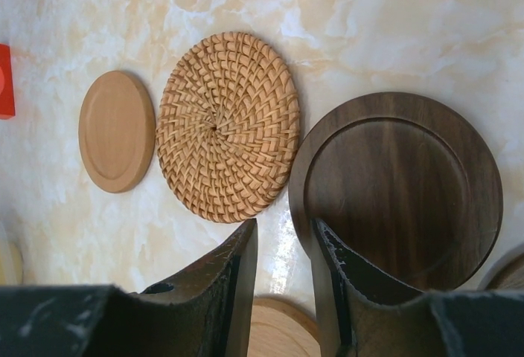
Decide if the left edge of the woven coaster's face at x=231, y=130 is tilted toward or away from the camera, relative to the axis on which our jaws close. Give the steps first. Normal (right, down, forward): [-0.59, 0.05, -0.80]
Line between the fingertips: [1.00, 0.01, -0.08]
Result: Away.
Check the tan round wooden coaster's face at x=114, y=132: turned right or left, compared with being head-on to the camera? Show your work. Normal (right, down, forward): [-0.60, 0.05, -0.80]
Result: Left.
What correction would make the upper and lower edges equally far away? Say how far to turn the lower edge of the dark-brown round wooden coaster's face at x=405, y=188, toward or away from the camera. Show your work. Normal (right, down, forward): [-0.59, 0.04, -0.81]
Result: Turn it 4 degrees toward the camera.
